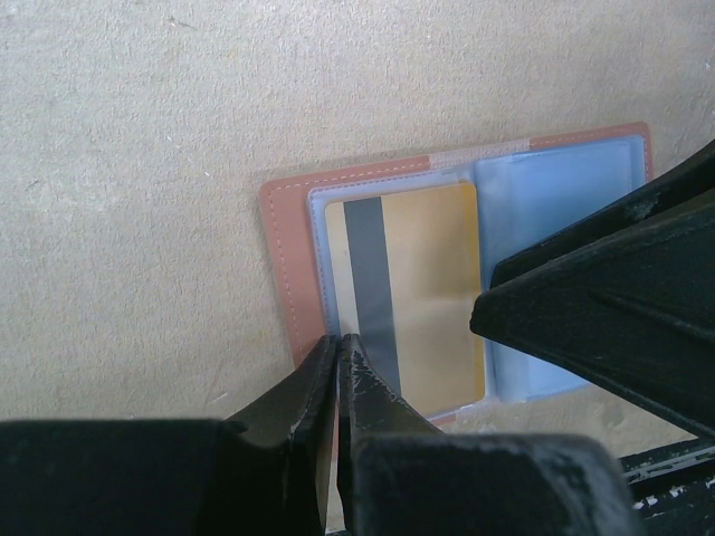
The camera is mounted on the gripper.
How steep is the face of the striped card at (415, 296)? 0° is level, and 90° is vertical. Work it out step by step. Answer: Normal (right, down, forward): x=0.21, y=0.19, z=-0.96
Up: x=0.26, y=0.15, z=-0.95
Result: 4 deg.
